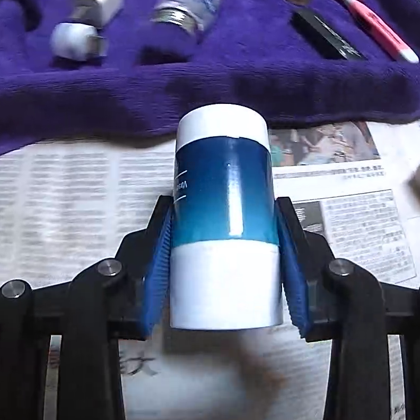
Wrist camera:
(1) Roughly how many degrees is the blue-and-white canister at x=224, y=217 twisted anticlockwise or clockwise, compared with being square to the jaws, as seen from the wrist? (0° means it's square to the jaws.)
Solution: 4 degrees anticlockwise
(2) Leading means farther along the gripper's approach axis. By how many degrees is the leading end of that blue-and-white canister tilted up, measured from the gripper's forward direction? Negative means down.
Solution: 46
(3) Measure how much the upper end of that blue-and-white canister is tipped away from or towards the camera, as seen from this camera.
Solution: 14 degrees away
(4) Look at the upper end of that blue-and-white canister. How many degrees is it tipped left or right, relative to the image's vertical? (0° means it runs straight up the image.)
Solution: 3 degrees left
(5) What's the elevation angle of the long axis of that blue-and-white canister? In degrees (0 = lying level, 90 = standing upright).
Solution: 7 degrees
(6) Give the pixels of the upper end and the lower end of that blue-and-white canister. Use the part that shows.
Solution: x=218, y=104 and x=229, y=329
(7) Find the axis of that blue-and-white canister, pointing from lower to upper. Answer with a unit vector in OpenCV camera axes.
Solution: (-0.03, -0.97, 0.24)
